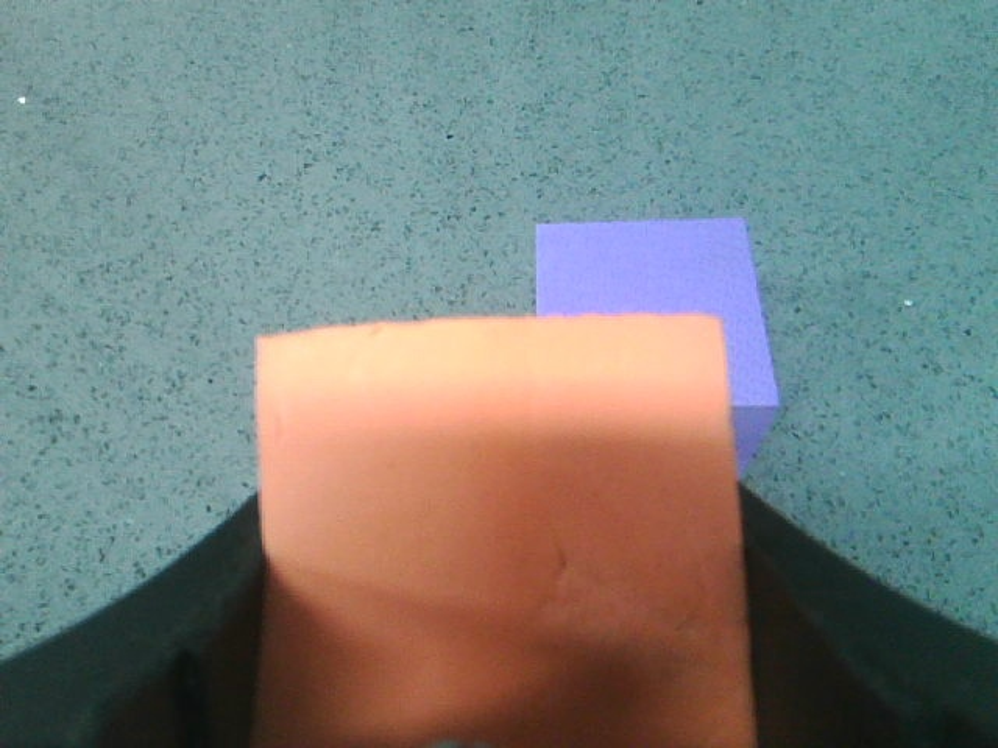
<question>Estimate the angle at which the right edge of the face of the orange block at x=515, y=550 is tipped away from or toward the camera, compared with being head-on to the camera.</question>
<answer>1° away</answer>
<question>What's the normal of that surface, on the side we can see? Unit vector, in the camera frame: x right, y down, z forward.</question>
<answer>(0.00, -0.08, -1.00)</answer>
